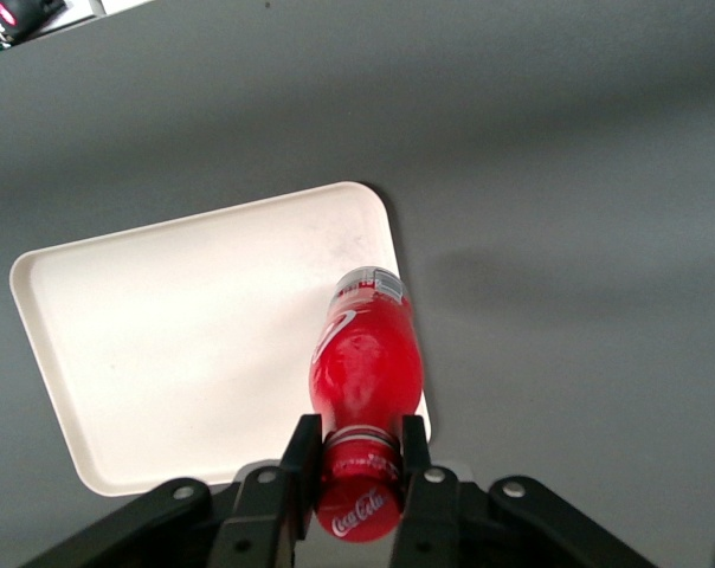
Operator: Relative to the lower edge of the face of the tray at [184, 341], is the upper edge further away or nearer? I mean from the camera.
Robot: Nearer
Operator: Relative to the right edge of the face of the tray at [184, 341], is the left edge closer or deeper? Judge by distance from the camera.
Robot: Deeper
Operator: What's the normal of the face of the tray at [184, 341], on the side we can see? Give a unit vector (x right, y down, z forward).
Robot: [-0.16, 0.20, -0.97]
